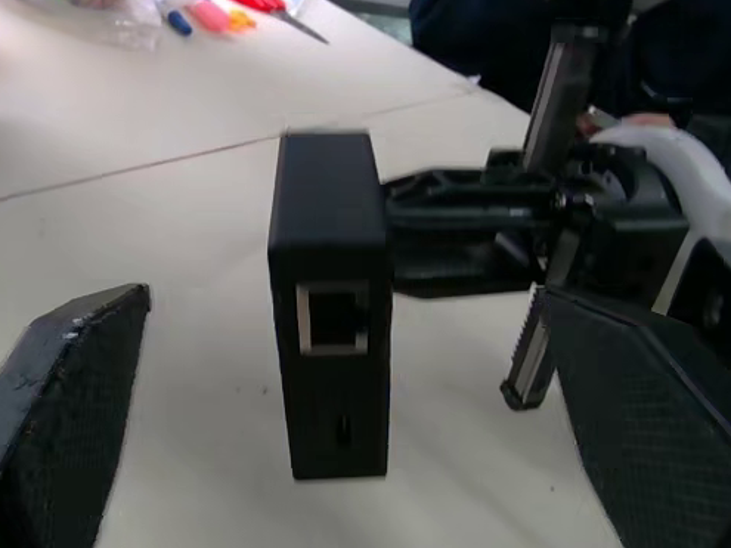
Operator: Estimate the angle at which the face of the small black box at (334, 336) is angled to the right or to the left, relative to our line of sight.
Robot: 3 degrees right.
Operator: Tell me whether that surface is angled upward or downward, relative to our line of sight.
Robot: Down.
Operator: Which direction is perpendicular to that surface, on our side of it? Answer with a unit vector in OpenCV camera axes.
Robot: (0.10, 0.50, -0.86)
